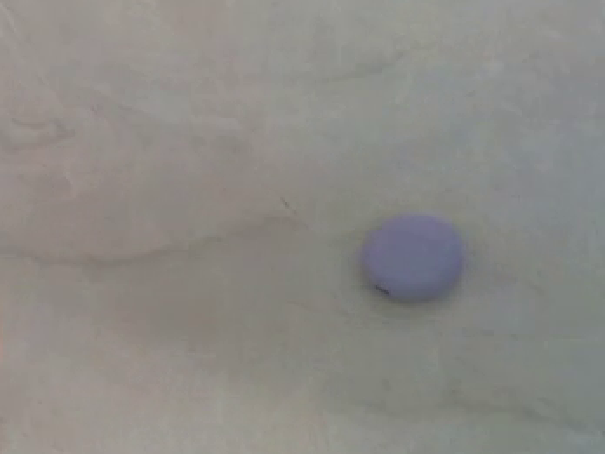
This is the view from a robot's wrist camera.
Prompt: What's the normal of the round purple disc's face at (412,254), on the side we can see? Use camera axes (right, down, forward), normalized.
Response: x=-0.14, y=-0.57, z=-0.81

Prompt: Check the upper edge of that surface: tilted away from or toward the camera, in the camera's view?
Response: away

